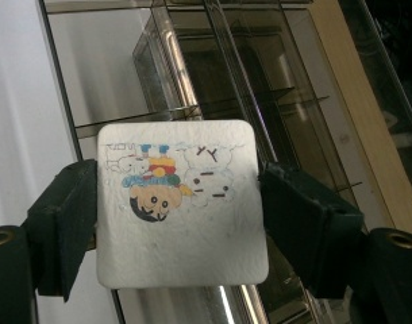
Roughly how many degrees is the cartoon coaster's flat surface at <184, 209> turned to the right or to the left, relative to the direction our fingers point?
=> To the left by 2 degrees
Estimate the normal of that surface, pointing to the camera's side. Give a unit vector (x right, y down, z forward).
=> x=0.15, y=-0.13, z=-0.98
